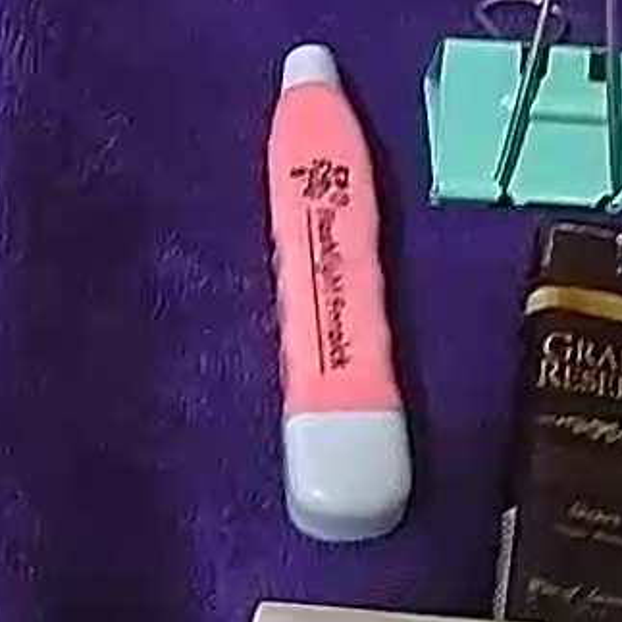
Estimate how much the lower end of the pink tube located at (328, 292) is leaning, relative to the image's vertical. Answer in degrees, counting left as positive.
-5

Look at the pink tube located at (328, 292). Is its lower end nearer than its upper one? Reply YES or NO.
YES

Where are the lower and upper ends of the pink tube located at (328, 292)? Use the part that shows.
(352, 540) and (307, 44)

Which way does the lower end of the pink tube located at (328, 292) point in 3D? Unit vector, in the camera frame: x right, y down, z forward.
(0.07, 0.80, -0.59)

